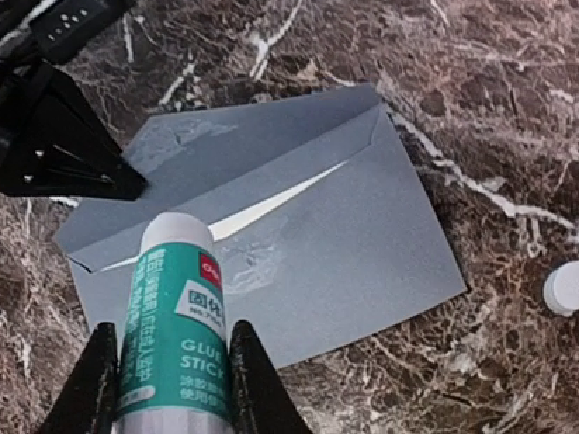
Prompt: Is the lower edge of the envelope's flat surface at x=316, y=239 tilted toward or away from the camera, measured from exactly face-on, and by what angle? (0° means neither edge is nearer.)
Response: 0°.

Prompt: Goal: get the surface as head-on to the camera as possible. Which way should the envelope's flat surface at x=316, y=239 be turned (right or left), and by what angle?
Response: Turn it right by 9°.

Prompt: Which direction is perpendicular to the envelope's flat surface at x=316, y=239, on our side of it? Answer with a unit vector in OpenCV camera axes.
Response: (-0.20, -0.04, -0.98)

